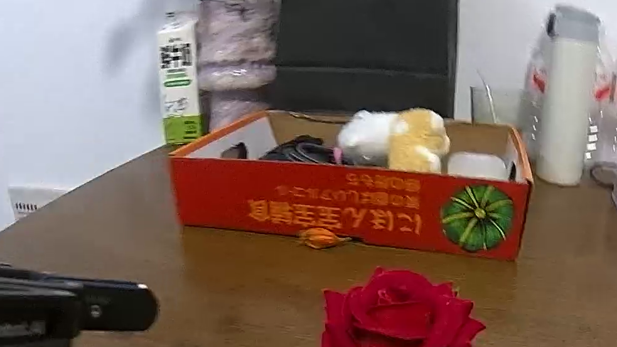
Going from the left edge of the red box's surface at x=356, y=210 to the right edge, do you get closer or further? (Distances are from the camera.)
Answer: closer
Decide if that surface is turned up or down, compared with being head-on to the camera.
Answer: down
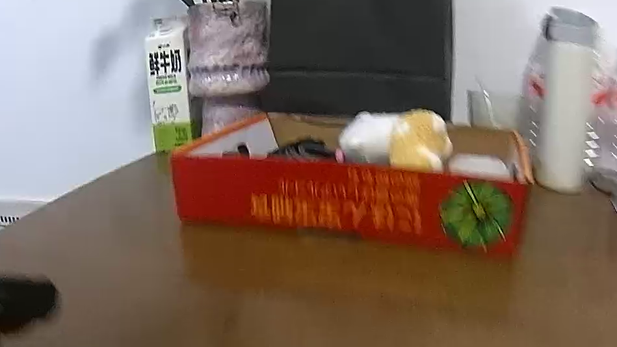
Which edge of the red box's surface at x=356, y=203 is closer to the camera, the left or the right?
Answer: the right edge
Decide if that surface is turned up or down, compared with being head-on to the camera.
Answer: down
